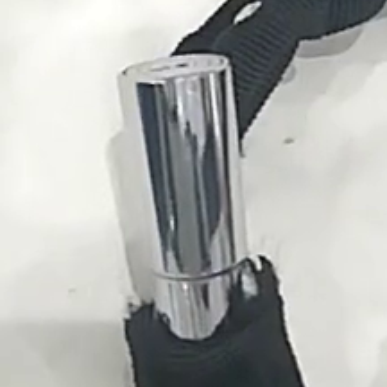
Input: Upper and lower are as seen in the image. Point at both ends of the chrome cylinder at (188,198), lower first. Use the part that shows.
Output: (194,339) and (181,55)
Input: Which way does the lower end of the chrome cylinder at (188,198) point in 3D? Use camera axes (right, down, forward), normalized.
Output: (0.04, 0.94, 0.34)
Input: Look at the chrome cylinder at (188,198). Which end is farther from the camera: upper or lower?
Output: The lower end
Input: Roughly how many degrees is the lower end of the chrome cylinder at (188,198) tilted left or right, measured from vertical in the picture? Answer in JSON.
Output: {"direction": "right", "degrees": 3}
